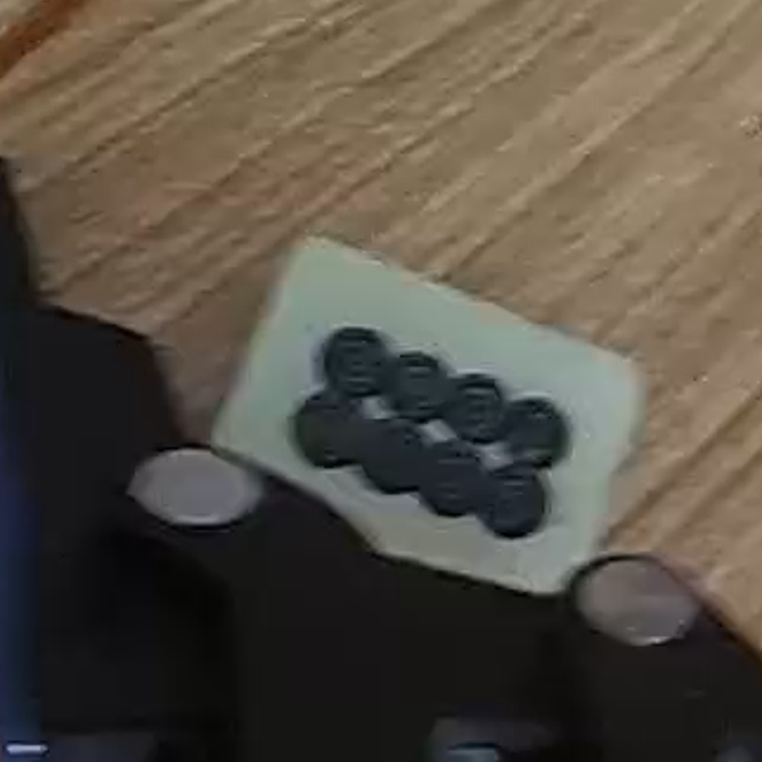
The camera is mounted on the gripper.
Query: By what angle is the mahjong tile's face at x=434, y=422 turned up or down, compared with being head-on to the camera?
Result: 14° up.
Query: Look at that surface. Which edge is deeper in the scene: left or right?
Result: Right.
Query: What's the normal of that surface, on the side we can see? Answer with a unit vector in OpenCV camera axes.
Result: [0.28, -0.25, -0.93]
